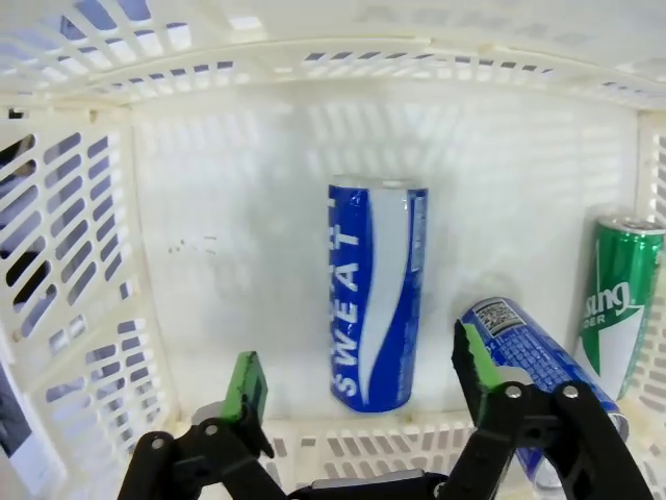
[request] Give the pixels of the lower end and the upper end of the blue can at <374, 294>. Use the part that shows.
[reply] <368, 413> and <378, 176>
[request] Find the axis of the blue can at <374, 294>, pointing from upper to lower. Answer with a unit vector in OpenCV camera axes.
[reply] x=0.00, y=0.96, z=0.29
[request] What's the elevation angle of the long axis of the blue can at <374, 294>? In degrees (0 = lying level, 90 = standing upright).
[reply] 2°
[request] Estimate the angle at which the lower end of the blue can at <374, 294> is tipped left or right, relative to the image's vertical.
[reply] 3° left
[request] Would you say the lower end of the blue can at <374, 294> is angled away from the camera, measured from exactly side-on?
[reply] yep
